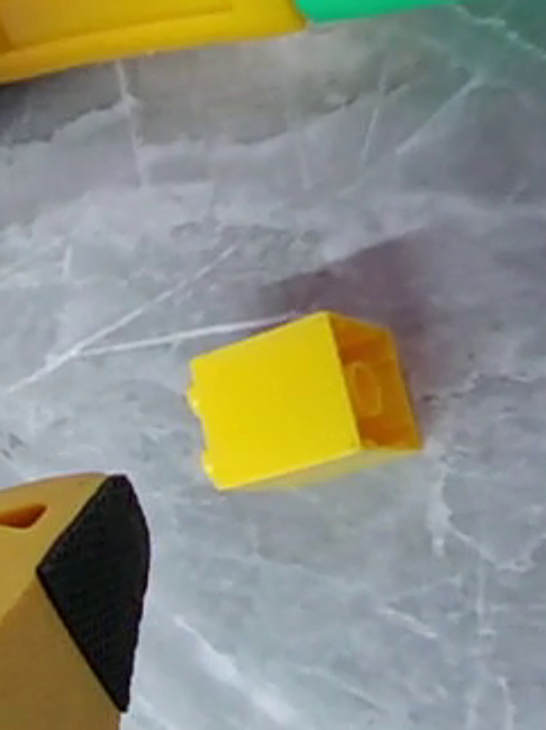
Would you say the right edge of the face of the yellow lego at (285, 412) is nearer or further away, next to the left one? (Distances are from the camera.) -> nearer
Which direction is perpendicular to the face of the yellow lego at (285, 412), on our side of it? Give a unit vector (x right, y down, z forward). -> (-0.53, -0.09, -0.84)
